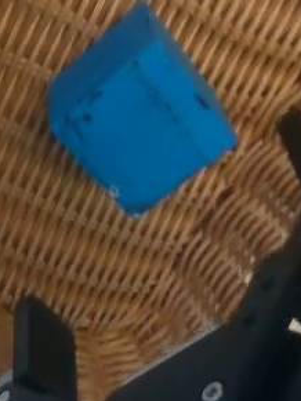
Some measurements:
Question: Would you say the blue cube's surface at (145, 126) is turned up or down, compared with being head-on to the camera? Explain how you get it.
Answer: Normal (right, down, forward): x=0.08, y=0.47, z=-0.88
Result: Down

